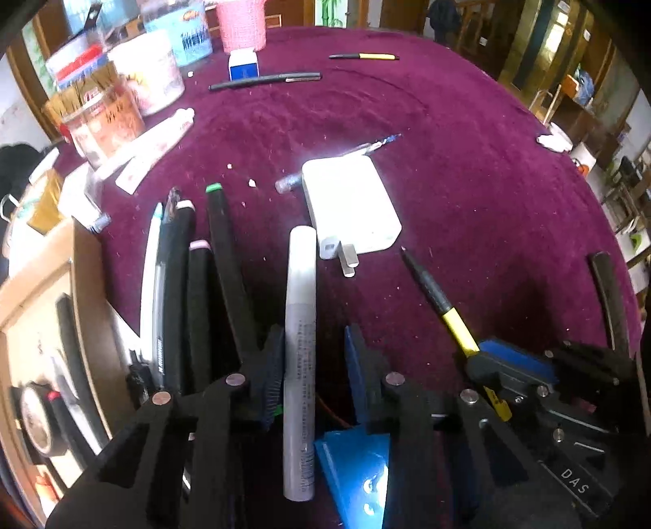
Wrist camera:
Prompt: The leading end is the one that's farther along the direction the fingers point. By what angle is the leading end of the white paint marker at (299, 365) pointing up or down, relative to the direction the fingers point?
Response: 52° up

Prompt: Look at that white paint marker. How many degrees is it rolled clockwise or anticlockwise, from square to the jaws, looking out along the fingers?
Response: 1° clockwise

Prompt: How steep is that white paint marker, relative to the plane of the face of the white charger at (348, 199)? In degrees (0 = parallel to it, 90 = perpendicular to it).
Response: 1°

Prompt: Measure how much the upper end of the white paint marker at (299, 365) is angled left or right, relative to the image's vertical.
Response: 1° right

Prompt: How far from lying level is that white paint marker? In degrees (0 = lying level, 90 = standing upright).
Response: 1°

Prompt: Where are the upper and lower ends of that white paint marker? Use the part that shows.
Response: (303, 225) and (298, 501)

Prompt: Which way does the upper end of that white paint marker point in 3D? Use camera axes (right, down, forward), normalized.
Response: (-0.01, -0.92, 0.40)

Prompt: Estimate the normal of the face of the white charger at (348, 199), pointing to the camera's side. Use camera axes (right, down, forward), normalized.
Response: (0.07, -0.39, -0.92)

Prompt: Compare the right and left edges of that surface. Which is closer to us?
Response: left

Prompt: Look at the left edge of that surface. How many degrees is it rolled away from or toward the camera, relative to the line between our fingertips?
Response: 1° toward

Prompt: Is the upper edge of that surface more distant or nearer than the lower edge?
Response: more distant

